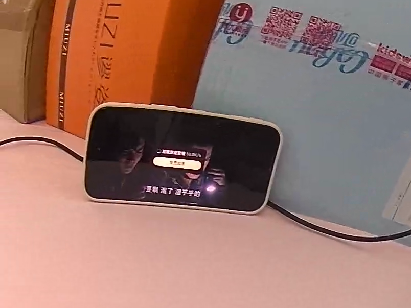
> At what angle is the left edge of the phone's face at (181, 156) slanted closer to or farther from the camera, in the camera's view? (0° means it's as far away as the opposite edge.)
4° farther from the camera
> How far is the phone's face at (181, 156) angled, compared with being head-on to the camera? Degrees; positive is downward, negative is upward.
11
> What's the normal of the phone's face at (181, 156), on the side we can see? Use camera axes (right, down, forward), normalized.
x=-0.01, y=0.19, z=-0.98
